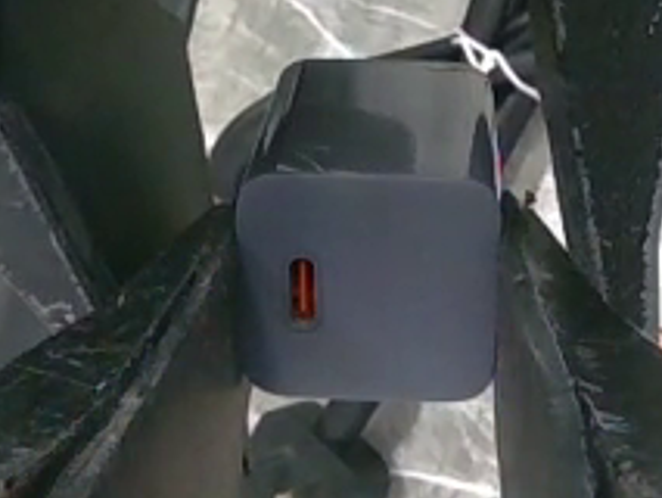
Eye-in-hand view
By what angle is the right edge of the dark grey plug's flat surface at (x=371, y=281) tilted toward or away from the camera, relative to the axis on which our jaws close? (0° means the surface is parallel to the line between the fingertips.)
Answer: 0 degrees
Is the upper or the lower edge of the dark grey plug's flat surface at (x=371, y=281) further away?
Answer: lower
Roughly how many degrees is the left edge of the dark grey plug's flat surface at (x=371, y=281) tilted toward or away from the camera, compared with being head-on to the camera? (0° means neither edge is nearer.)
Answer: 3 degrees away
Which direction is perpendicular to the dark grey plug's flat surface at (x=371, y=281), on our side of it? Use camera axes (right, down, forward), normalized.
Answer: [-0.08, 0.49, -0.87]
